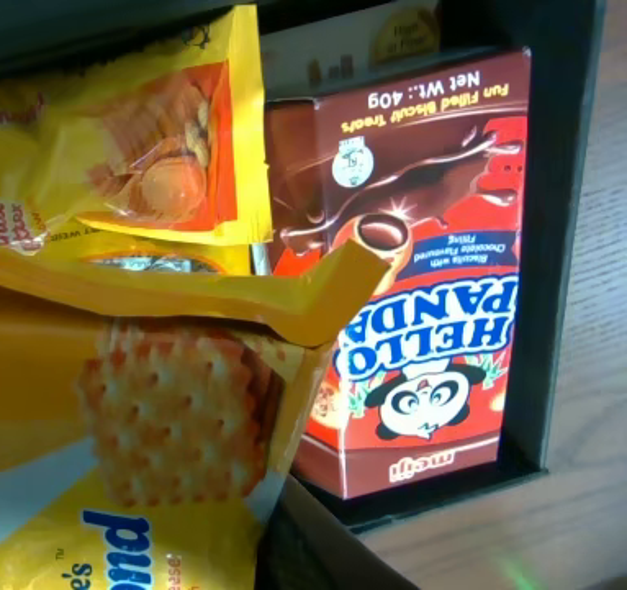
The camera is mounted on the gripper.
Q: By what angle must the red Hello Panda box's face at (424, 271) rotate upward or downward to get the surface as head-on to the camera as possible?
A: Turn it 24 deg upward.
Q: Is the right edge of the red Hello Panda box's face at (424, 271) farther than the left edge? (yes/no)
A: Yes.
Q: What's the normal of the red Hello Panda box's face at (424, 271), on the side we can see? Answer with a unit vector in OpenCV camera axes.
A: (0.37, 0.39, -0.84)
